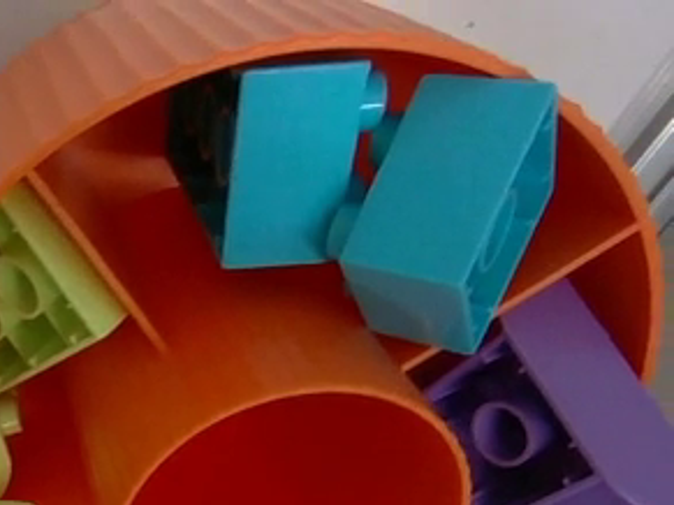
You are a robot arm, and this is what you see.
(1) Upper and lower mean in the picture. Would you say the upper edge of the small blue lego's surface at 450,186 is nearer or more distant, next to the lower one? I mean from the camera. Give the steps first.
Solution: Normal (right, down, forward): x=-0.13, y=-0.22, z=-0.97
Result: More distant.
